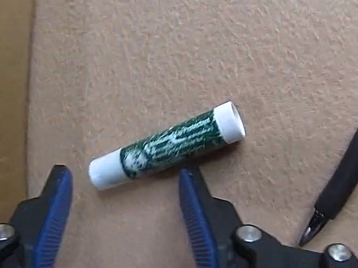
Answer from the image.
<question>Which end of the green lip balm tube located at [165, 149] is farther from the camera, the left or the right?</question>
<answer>left</answer>
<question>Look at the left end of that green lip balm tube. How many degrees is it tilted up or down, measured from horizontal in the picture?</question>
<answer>down by 22°</answer>
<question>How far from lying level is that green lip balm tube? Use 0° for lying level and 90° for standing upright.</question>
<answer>1°</answer>
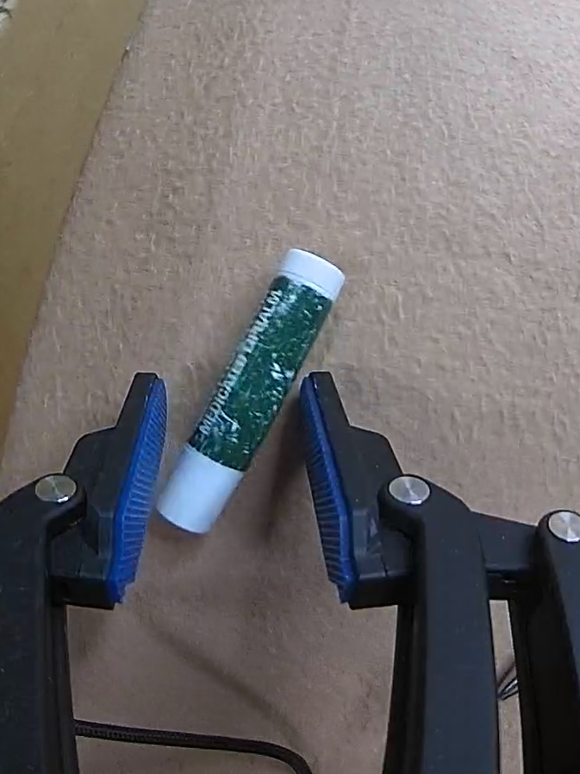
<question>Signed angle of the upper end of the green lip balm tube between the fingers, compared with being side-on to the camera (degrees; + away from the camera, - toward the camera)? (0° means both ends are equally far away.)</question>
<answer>-3</answer>
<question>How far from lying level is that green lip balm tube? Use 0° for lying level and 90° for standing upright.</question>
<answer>0°</answer>
